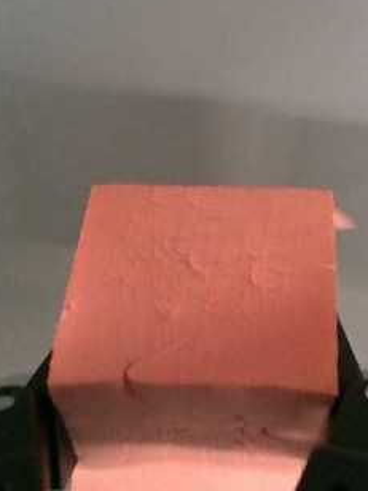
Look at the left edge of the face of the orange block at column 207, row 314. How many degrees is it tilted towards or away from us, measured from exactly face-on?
1° away
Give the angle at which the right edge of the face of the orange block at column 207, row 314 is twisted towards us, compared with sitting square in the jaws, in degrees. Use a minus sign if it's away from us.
-2
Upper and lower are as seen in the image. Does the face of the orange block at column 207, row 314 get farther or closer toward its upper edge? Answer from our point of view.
farther
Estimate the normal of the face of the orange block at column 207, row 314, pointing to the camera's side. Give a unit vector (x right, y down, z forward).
[-0.03, -0.64, -0.77]
